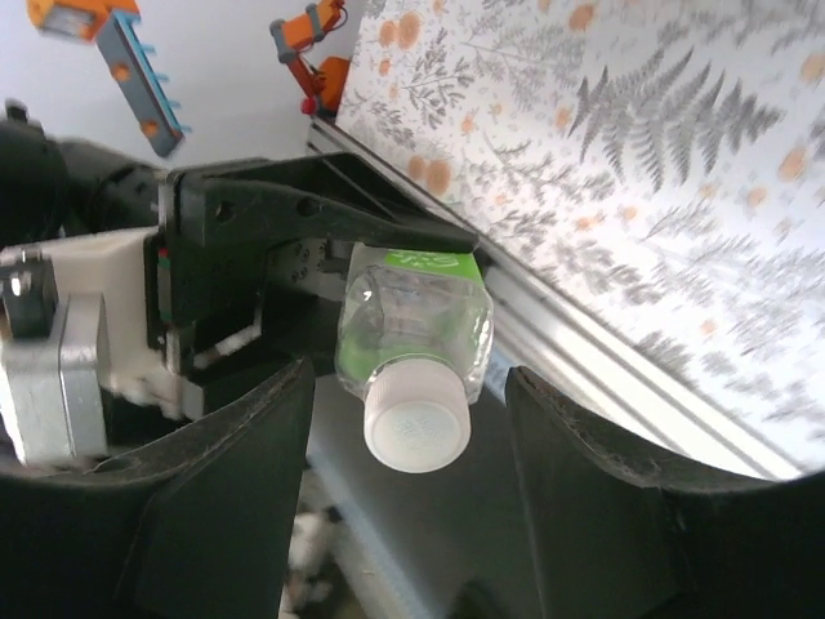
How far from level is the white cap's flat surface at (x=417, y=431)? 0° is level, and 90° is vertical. 52 degrees
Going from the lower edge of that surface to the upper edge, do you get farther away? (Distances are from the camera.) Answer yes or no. No
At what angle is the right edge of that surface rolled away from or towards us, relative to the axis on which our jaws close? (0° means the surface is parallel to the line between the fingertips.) Away by 1 degree
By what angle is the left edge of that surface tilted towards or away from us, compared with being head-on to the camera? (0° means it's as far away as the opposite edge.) Towards by 2 degrees
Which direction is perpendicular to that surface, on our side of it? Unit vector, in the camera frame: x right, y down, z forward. (0.01, 0.37, -0.93)
